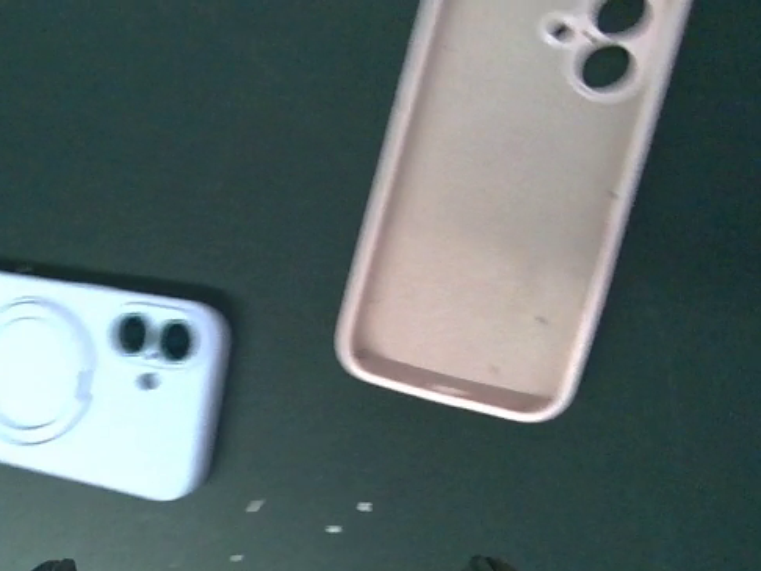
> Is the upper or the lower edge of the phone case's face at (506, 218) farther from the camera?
upper
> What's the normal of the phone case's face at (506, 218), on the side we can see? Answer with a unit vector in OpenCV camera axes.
[-0.06, -0.18, -0.98]
